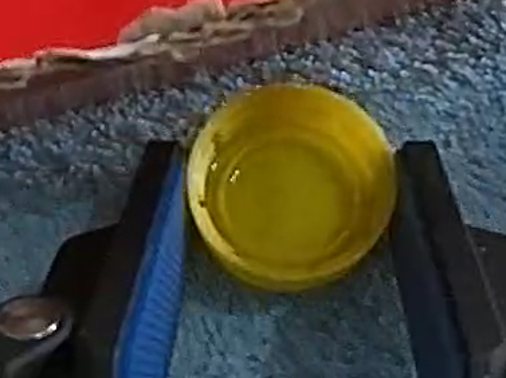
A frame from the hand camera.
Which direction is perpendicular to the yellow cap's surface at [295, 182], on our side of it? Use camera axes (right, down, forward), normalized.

[0.01, 0.00, -1.00]

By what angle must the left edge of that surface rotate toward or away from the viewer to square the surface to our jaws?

Turn it 3 deg away from the viewer

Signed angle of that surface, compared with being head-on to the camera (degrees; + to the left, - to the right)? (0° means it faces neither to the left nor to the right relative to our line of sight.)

-4

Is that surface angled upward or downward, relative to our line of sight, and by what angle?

0 deg

